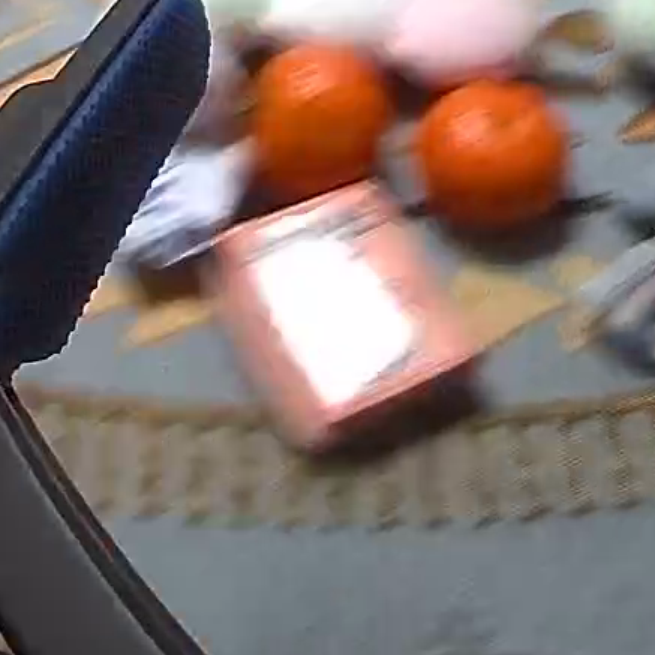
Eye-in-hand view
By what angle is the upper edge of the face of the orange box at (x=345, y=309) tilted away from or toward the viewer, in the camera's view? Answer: Away by 24 degrees.
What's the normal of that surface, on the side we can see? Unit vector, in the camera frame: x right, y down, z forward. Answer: x=-0.08, y=-0.38, z=-0.92
